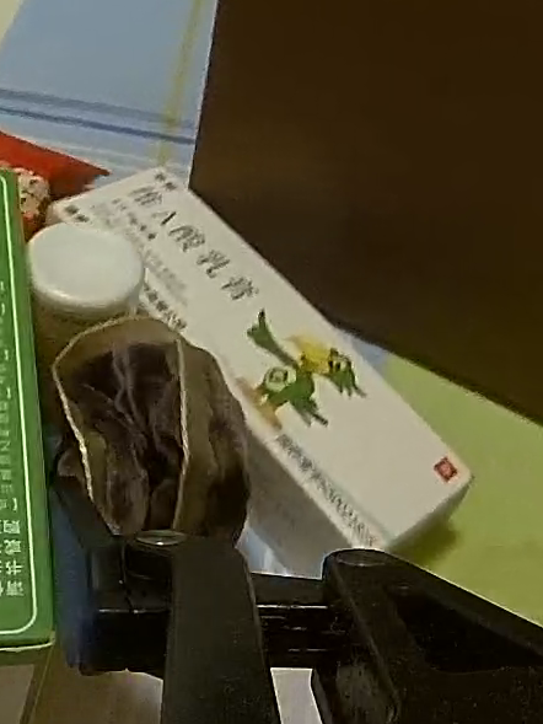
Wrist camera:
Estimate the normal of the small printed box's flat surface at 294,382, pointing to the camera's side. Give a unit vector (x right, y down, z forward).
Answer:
(0.22, -0.64, -0.74)
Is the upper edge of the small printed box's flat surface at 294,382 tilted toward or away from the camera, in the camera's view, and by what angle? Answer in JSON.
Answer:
{"direction": "away", "degrees": 40}
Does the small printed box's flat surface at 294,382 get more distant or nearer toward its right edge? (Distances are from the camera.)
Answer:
More distant
